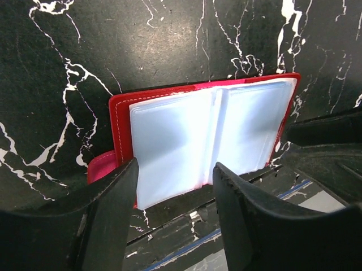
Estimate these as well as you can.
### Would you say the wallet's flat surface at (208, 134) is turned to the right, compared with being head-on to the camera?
yes

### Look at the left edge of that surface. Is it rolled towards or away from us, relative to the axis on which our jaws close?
towards us

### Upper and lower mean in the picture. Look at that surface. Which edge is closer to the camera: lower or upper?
the upper edge

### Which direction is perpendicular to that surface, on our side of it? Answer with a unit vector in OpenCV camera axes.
(0.43, 0.52, -0.74)

